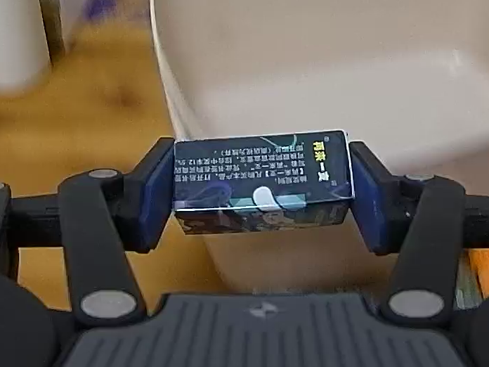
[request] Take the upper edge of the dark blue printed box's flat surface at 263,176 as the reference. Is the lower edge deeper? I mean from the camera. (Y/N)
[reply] N
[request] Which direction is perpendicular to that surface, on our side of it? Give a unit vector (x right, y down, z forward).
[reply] x=-0.04, y=-0.45, z=-0.89
